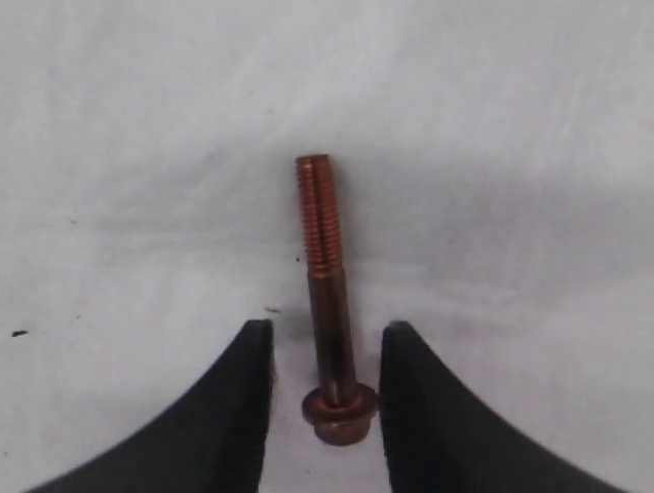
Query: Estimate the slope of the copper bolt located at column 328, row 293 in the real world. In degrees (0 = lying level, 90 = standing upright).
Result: 4 deg
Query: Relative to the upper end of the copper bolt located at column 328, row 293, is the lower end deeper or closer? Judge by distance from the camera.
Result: deeper
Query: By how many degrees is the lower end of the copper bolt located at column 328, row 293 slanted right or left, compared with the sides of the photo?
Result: right by 7 deg
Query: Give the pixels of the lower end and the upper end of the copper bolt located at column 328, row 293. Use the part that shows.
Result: column 346, row 445 and column 312, row 155
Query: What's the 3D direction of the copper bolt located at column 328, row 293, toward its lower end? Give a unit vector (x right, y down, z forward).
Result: x=0.11, y=0.97, z=0.23
